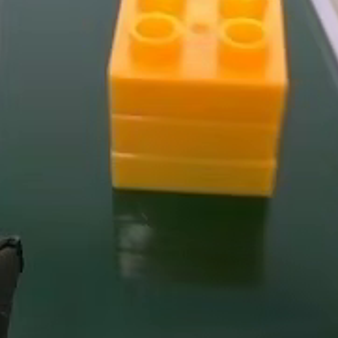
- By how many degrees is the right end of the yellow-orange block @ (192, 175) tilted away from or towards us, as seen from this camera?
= Towards by 2°
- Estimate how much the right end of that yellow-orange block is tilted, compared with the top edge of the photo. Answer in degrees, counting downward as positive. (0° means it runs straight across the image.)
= 3
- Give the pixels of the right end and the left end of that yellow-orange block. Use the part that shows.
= (274, 180) and (110, 170)
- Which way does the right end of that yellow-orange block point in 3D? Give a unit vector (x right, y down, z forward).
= x=1.00, y=0.06, z=-0.06
